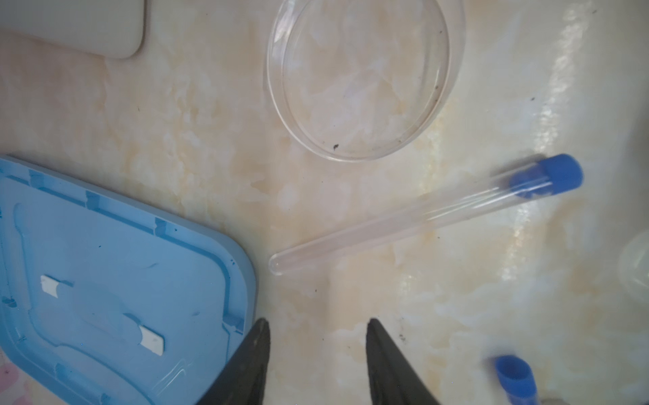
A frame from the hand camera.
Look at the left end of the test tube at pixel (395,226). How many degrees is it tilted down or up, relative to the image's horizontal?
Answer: 18 degrees down
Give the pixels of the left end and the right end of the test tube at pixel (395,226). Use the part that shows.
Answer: (268,267) and (579,166)
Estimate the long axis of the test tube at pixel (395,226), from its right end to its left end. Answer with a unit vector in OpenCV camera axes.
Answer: (-0.89, 0.34, 0.31)
